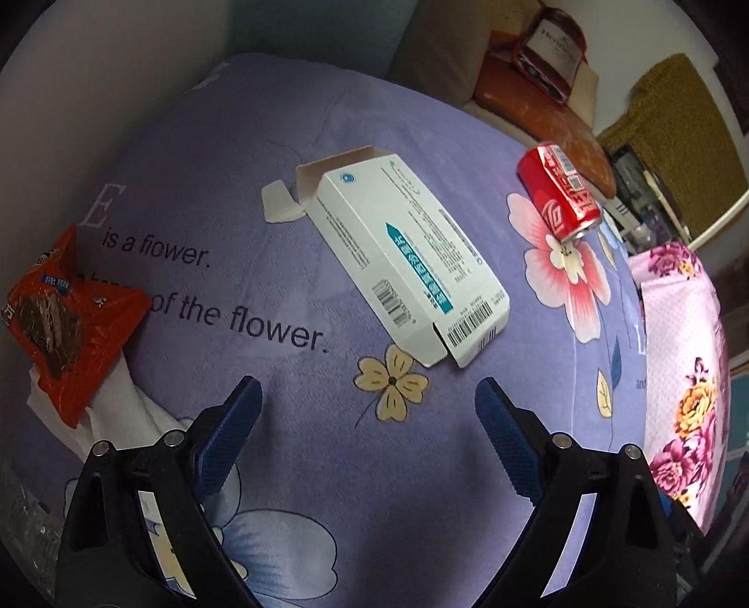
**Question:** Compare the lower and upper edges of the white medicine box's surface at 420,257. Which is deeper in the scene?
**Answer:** the upper edge

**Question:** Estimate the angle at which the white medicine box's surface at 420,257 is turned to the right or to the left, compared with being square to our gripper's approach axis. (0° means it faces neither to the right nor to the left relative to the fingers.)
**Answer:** to the right by 19°

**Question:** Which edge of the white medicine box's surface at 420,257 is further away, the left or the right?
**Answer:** the right edge

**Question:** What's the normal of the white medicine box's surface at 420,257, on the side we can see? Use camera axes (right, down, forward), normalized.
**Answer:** (0.31, -0.30, -0.90)

